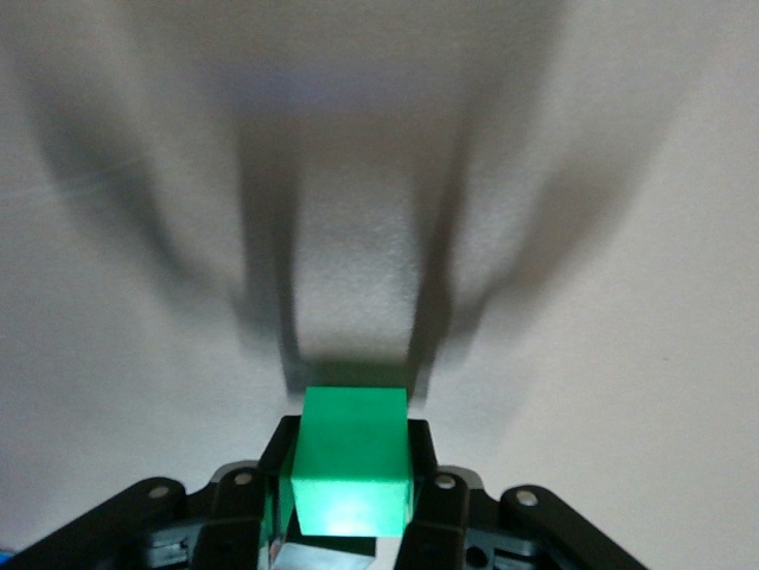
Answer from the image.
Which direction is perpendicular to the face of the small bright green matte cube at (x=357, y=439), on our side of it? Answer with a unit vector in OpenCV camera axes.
[0.03, -0.81, -0.59]

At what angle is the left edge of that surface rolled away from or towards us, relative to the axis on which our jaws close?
3° towards

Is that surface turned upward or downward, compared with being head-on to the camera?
up

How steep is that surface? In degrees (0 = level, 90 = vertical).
88°

